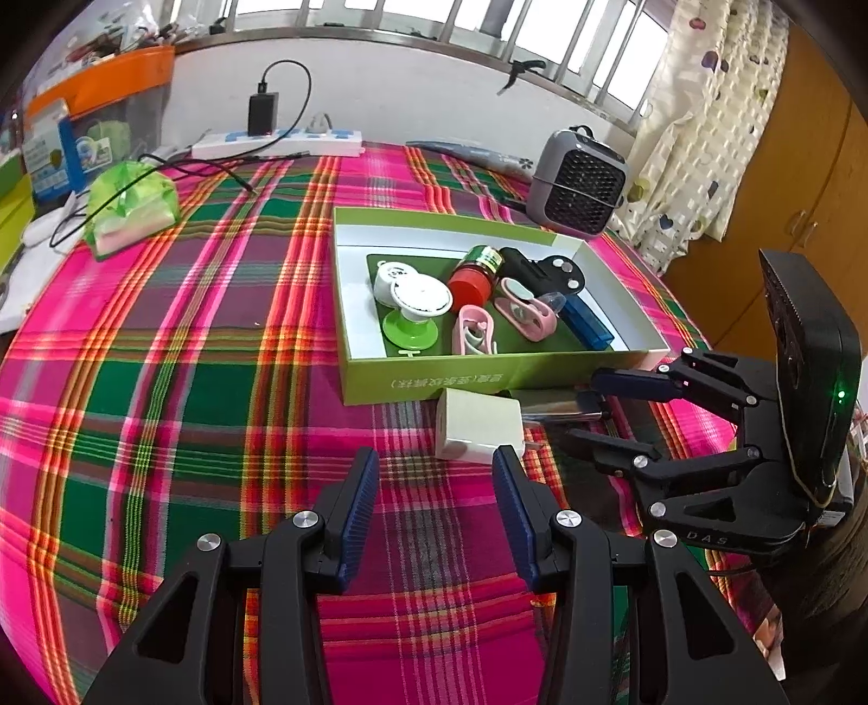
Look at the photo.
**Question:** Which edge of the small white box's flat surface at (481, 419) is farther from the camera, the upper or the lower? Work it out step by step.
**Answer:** Normal (right, down, forward): x=0.27, y=-0.64, z=-0.72
Result: upper

